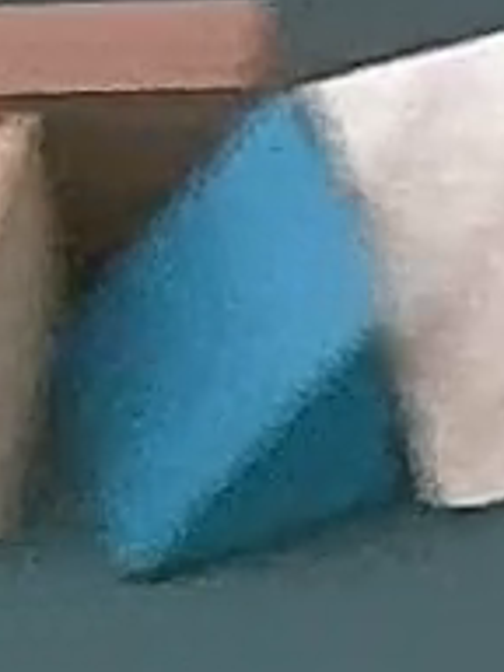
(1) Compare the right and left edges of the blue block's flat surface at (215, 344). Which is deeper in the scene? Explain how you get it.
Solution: Normal (right, down, forward): [-0.71, -0.25, -0.65]
Result: left
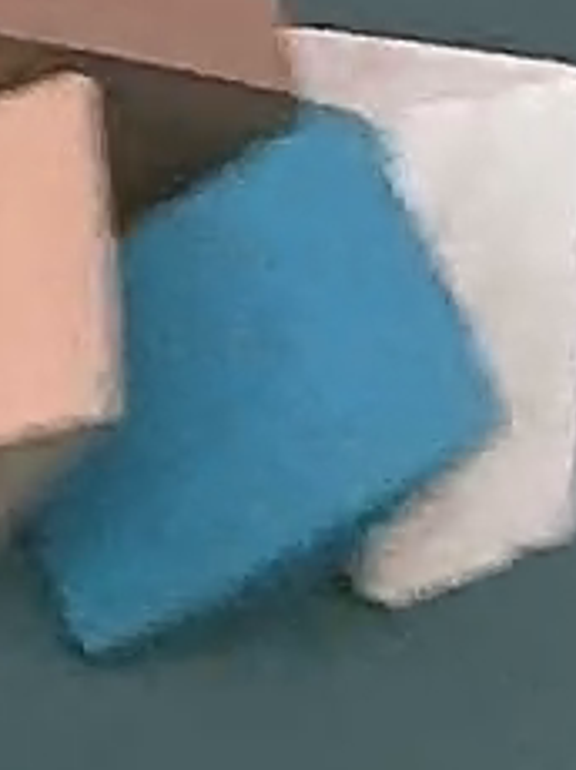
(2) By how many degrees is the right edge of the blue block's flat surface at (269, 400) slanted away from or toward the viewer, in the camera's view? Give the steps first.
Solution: Normal (right, down, forward): [-0.06, -0.19, -0.98]
Result: toward by 4°
